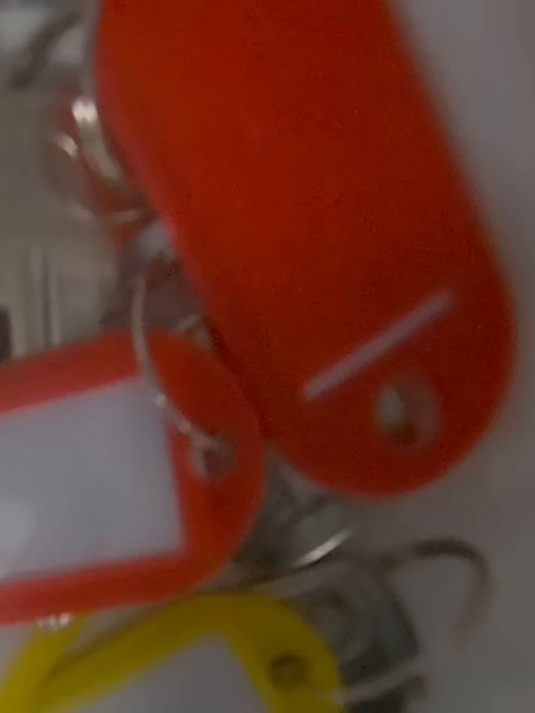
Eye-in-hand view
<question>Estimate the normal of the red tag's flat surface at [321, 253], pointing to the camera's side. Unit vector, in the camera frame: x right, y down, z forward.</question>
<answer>x=0.28, y=-0.04, z=-0.96</answer>
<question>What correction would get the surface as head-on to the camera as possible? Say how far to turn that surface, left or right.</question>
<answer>turn it 19 deg left</answer>
